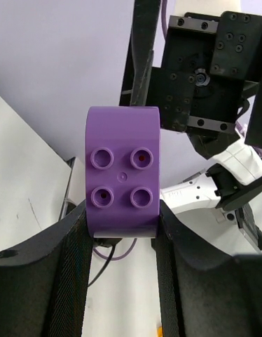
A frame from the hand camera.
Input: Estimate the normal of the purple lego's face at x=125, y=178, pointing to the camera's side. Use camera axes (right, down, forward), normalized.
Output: [-0.05, 0.07, -1.00]
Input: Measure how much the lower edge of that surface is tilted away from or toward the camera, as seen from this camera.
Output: 6 degrees away
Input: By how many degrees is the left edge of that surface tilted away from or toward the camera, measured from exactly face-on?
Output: 4 degrees away
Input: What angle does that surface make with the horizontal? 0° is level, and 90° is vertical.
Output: 78 degrees
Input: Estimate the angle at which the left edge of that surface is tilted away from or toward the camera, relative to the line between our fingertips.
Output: 1 degree away
